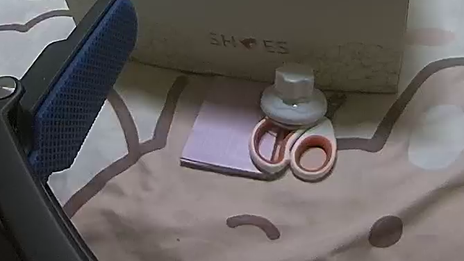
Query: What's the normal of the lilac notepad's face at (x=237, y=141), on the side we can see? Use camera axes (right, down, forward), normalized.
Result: (-0.17, -0.58, -0.80)
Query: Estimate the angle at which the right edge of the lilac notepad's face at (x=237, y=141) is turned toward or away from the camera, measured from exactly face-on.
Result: toward by 11 degrees
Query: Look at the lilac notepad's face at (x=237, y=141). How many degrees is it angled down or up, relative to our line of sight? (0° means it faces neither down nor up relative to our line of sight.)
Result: up by 34 degrees
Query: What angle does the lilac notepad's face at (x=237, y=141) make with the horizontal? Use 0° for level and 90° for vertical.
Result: 1 degree
